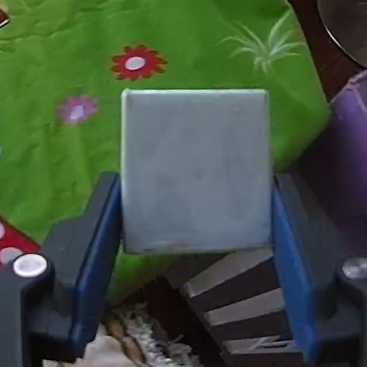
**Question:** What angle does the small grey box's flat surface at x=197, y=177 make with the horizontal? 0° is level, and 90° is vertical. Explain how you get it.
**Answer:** Normal (right, down, forward): x=0.04, y=-0.02, z=-1.00
Up: x=0.21, y=-0.37, z=-0.91
Result: 23 deg

